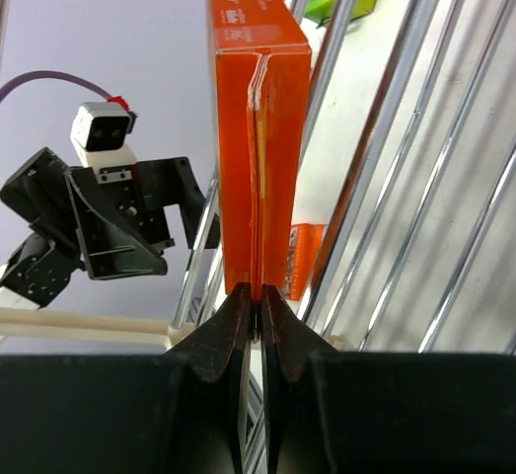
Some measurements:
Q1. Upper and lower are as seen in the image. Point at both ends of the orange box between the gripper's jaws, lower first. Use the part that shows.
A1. column 254, row 299 and column 263, row 0

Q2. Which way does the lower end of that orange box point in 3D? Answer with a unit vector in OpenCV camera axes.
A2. (-0.03, 0.83, 0.56)

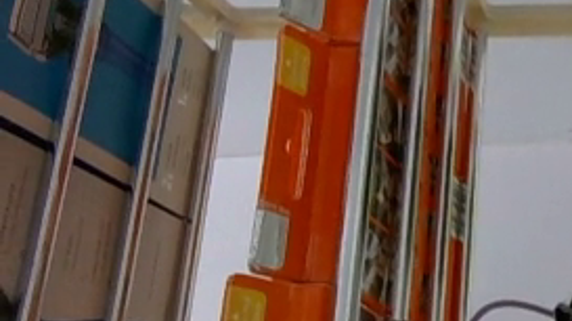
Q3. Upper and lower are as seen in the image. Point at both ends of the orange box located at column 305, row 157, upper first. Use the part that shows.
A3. column 321, row 33 and column 290, row 280

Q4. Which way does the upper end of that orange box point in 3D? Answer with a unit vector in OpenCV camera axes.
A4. (0.13, -0.94, 0.33)

